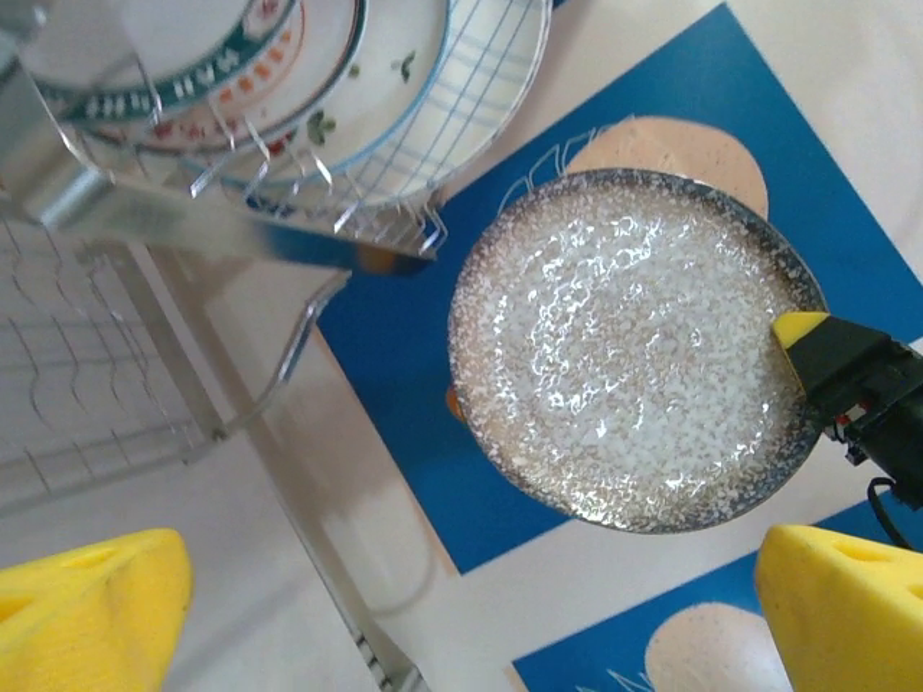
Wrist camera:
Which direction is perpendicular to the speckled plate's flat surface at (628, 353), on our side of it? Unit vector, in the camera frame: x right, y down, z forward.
(-0.09, -0.30, -0.95)

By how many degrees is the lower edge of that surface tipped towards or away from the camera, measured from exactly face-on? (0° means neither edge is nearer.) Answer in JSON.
{"direction": "towards", "degrees": 17}

